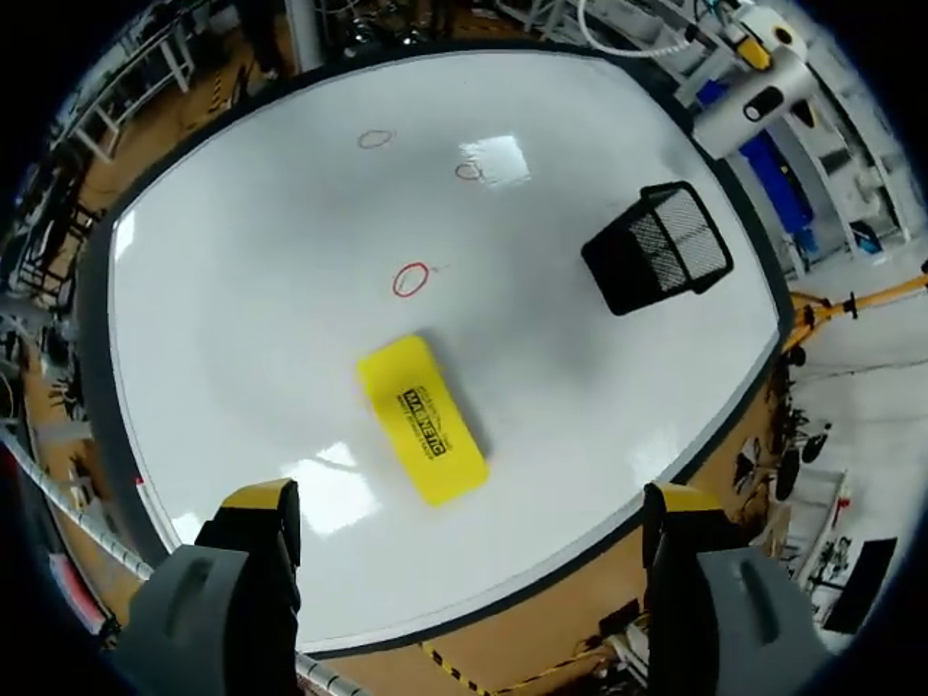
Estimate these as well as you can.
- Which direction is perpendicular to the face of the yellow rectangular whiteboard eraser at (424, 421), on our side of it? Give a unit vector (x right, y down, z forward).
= x=0.10, y=-0.12, z=-0.99
